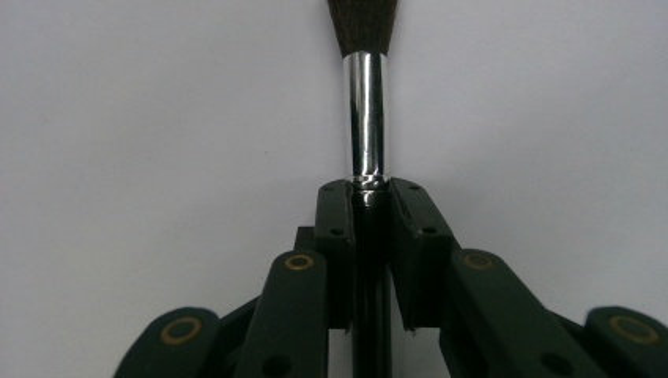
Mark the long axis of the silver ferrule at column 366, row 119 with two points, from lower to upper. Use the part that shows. column 370, row 183 and column 363, row 51
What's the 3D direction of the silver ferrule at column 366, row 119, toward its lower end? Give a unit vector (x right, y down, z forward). x=0.05, y=1.00, z=-0.02
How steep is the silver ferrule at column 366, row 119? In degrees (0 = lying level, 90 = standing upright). 2 degrees.
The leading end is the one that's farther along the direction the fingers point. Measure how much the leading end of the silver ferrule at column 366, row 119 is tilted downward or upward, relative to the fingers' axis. 71 degrees upward.
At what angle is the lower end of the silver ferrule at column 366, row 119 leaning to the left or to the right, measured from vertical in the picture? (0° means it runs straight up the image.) 3 degrees to the right.
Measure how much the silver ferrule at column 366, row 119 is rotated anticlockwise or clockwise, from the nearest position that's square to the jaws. 3 degrees anticlockwise.
